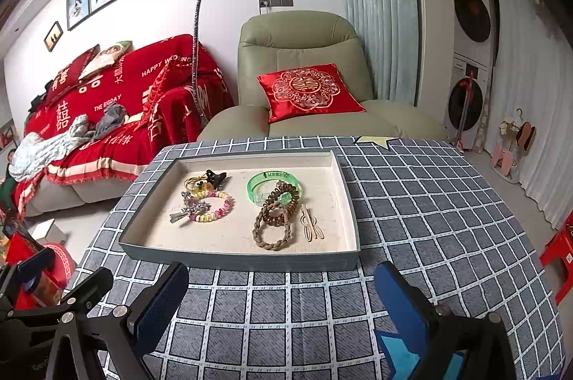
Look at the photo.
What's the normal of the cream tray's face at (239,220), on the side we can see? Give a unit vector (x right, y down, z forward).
[-0.04, -0.79, -0.61]
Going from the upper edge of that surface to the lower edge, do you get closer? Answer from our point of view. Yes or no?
yes
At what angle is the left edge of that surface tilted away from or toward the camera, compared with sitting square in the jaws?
4 degrees away from the camera
